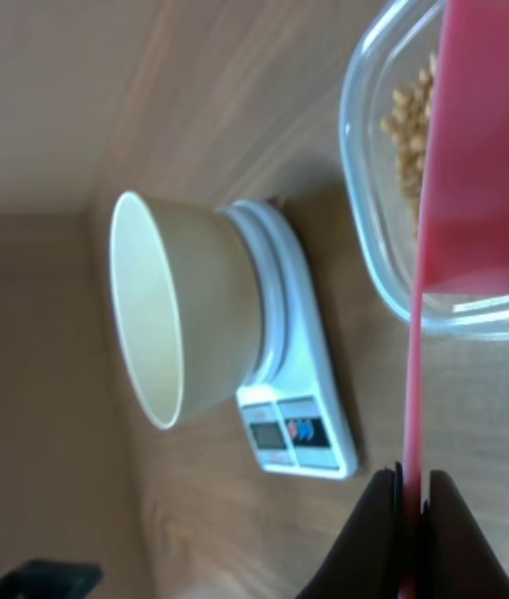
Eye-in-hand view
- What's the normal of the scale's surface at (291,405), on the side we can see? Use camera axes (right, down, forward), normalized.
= (-0.88, 0.23, -0.41)
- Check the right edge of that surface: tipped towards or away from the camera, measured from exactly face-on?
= towards
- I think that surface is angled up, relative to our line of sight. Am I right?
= no
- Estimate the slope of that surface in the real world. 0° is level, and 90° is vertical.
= 6 degrees
